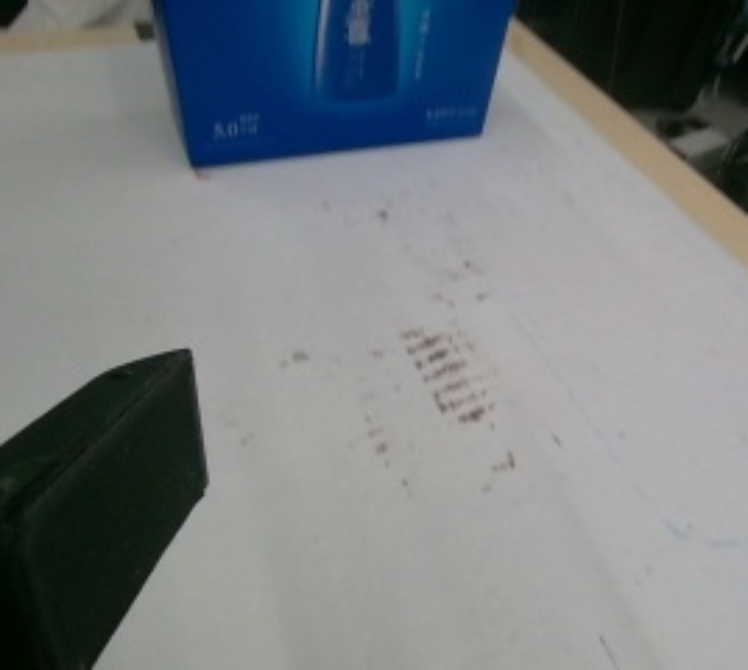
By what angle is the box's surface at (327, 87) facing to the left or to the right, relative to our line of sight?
right by 18°
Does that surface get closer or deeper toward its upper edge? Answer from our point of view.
closer
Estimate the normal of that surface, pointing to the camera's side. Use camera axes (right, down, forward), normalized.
[0.34, 0.72, -0.60]
